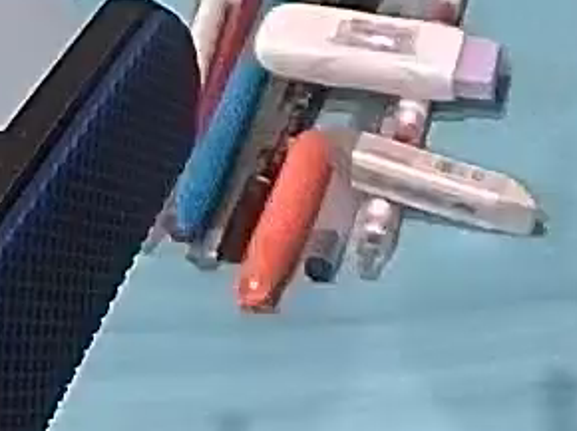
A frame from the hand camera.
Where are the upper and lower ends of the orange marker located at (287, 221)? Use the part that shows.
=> (322, 131) and (252, 312)
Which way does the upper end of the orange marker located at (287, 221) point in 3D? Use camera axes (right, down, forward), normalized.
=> x=0.33, y=-0.81, z=0.49
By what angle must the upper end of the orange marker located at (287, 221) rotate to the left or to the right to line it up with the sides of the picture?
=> turn it 21° left
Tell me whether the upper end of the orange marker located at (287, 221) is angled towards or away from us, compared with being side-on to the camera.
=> away
